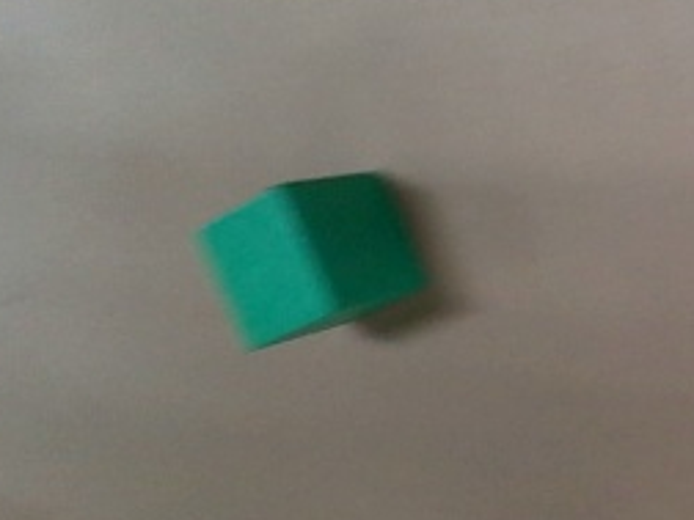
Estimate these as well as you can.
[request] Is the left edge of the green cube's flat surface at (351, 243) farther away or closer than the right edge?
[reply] Closer
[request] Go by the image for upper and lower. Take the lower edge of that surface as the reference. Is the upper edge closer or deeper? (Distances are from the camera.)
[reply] Deeper
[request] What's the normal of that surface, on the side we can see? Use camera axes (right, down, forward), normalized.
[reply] [0.60, -0.29, -0.75]
